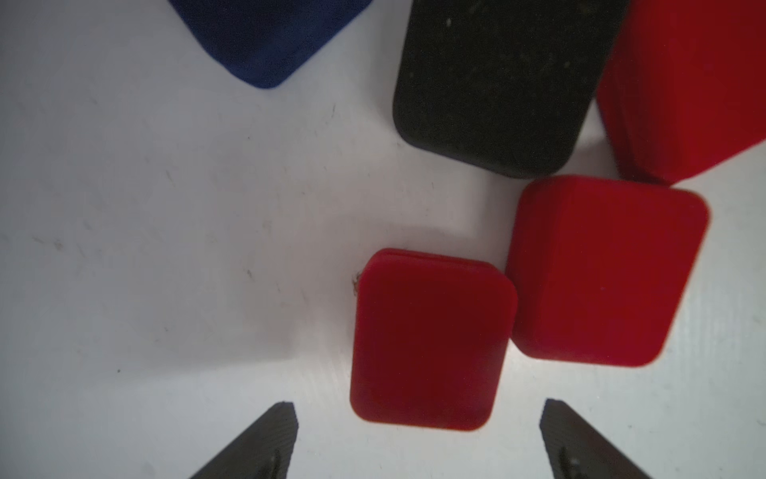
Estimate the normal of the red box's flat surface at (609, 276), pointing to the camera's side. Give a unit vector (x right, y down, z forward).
[-0.08, 0.18, -0.98]
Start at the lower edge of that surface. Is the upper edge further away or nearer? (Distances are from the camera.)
Nearer.
